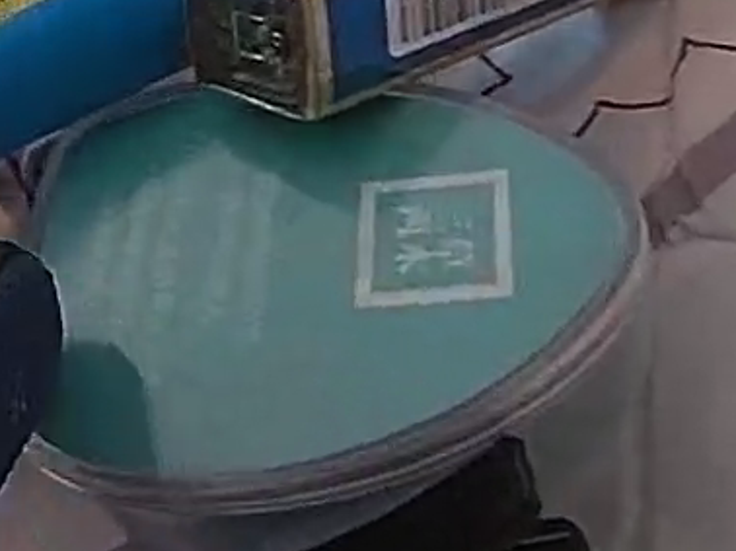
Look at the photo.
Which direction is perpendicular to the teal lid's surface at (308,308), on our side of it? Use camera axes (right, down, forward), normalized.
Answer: x=-0.22, y=-0.54, z=-0.81
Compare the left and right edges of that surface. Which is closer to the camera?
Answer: The right edge.
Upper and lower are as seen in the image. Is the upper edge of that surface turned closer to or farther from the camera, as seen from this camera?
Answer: Farther from the camera.
